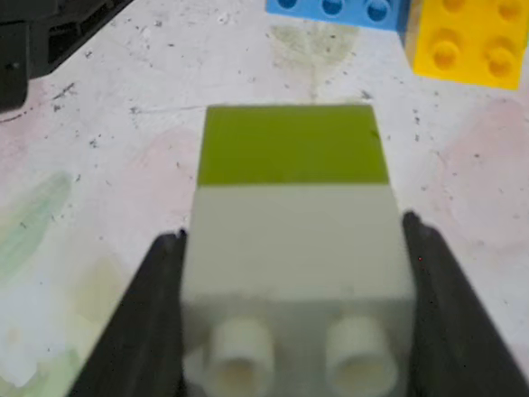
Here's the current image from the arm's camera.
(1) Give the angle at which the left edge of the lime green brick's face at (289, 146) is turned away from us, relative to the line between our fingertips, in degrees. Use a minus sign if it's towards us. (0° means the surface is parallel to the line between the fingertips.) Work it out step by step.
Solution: Normal (right, down, forward): (-0.03, -0.69, -0.73)
Line between the fingertips: (1.00, 0.02, -0.04)
Result: 1
